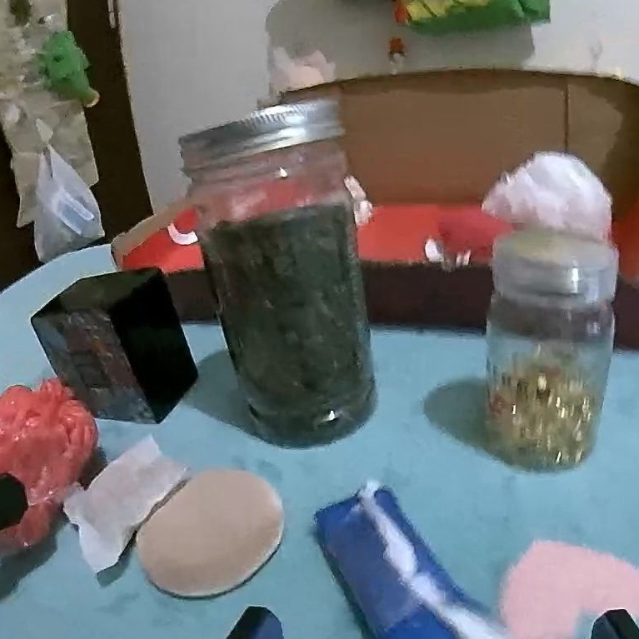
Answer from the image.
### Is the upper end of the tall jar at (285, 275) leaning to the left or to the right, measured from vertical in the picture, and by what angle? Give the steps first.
Ends: upper (257, 110); lower (322, 442)
Result: To the left by 11°.

